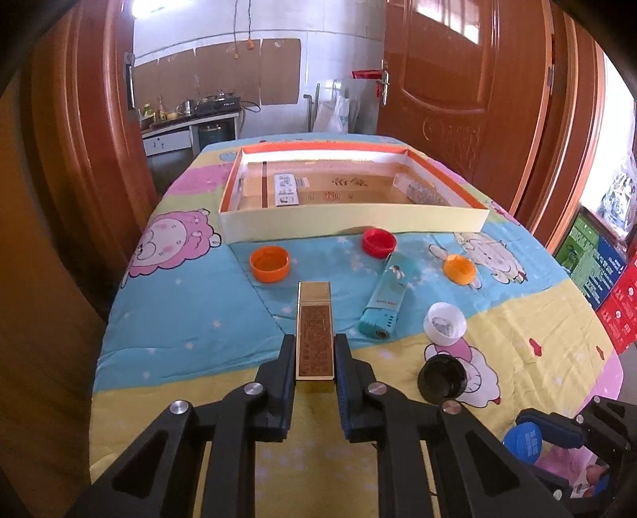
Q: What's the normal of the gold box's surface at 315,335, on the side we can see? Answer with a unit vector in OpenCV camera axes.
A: x=0.01, y=-0.75, z=-0.66
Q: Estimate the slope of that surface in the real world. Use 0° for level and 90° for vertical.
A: 3 degrees
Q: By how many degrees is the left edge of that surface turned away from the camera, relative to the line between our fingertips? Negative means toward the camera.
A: 0
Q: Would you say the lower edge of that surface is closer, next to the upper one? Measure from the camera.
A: yes
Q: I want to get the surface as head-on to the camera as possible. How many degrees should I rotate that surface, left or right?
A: 0 degrees
